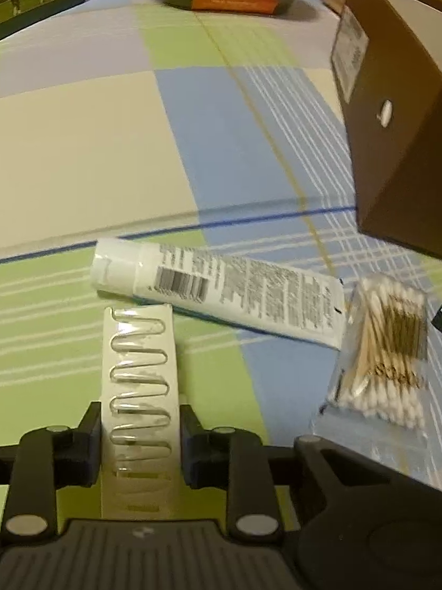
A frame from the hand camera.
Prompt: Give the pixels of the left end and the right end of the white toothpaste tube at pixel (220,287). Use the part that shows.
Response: (93,260) and (346,318)

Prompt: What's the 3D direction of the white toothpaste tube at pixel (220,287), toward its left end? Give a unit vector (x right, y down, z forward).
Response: (-0.94, -0.21, -0.26)

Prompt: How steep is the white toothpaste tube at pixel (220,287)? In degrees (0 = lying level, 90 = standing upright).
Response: 10°

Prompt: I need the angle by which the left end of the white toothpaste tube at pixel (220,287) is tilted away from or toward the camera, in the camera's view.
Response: Toward the camera by 17°

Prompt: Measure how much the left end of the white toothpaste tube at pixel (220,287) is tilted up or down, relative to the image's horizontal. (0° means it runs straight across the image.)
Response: Up by 13°

